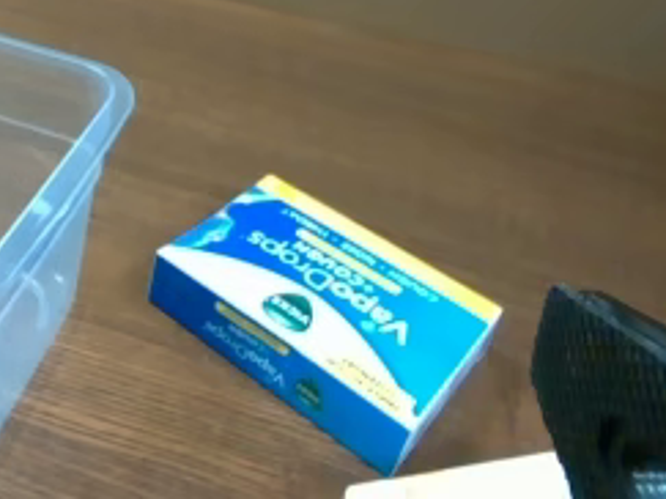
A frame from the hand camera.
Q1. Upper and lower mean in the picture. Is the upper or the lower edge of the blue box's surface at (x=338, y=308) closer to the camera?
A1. the lower edge

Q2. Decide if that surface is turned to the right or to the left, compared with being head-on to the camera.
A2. to the right

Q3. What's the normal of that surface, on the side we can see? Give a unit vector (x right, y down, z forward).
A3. x=0.24, y=-0.75, z=-0.62

